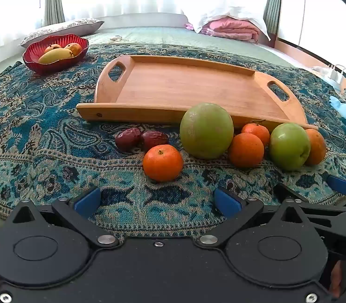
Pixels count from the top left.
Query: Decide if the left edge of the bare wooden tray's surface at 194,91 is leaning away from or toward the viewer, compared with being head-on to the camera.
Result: Toward the viewer.
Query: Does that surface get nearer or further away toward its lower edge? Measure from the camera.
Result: Nearer.
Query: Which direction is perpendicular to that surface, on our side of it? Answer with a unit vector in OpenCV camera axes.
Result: [0.10, -0.70, -0.71]
